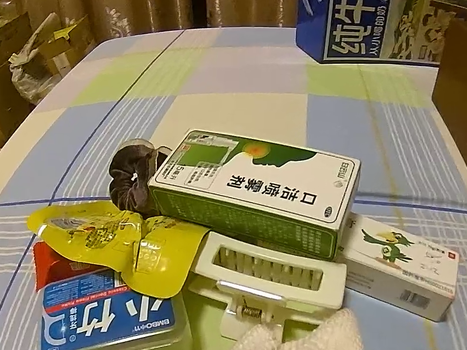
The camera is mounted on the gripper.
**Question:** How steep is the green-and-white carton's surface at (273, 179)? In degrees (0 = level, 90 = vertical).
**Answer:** 8 degrees

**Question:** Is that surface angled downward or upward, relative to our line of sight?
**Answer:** up

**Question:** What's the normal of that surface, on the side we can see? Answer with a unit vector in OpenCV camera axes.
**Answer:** x=-0.15, y=-0.70, z=-0.70

